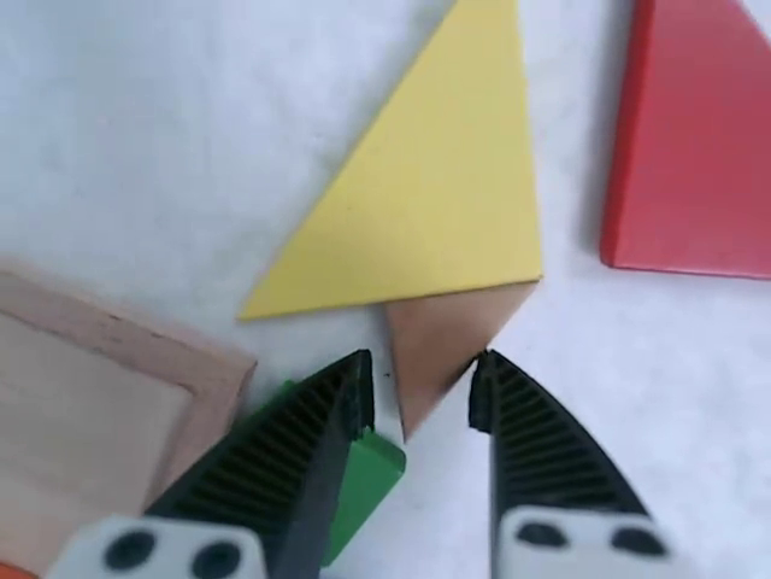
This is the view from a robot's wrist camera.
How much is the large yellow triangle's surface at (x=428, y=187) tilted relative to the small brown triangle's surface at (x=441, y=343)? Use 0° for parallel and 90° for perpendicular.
2 degrees
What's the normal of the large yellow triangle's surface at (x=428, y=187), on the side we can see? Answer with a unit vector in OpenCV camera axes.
x=-0.08, y=0.22, z=-0.97
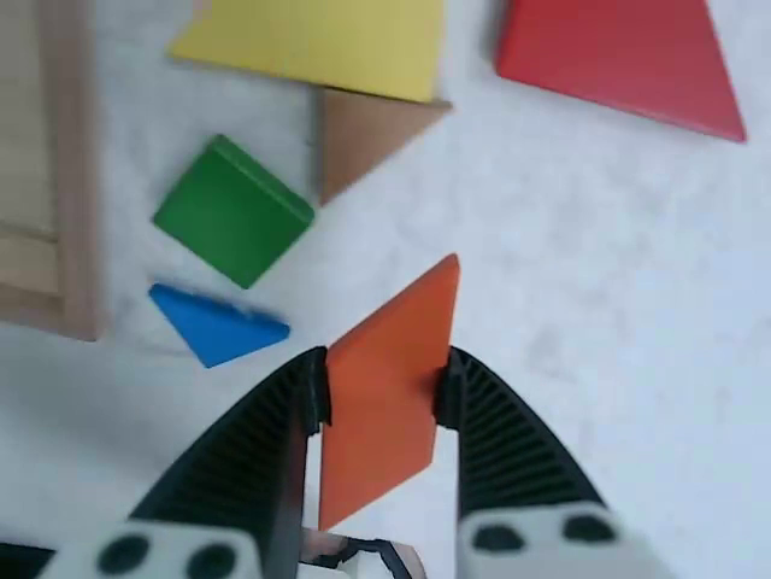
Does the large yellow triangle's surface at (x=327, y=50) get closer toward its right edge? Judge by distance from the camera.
yes
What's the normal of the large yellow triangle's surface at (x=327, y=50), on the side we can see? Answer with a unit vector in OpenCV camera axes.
x=-0.07, y=0.51, z=-0.85
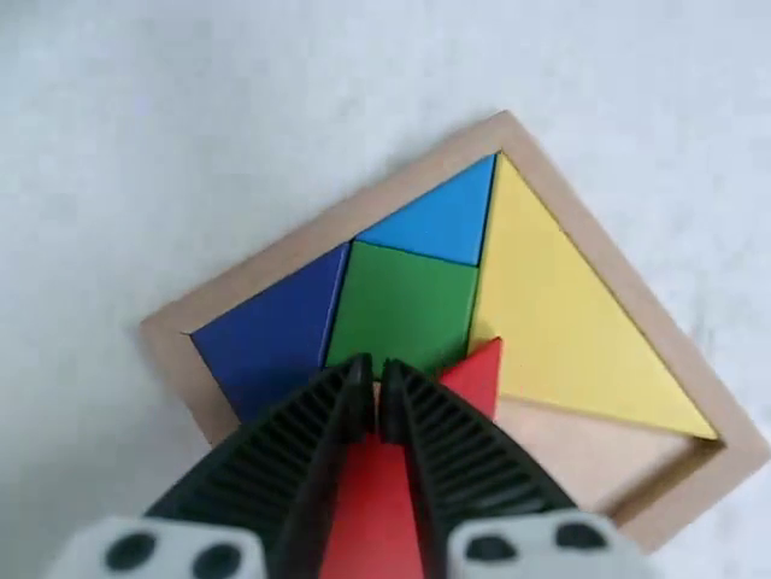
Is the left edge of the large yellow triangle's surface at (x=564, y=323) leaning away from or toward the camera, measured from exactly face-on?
toward the camera
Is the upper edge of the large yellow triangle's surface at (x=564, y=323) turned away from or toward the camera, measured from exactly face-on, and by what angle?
away from the camera by 8 degrees
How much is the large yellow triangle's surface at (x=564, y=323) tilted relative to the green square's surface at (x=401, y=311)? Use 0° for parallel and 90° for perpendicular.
1 degree
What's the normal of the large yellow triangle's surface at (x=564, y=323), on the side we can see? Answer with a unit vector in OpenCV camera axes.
x=0.09, y=-0.19, z=-0.98
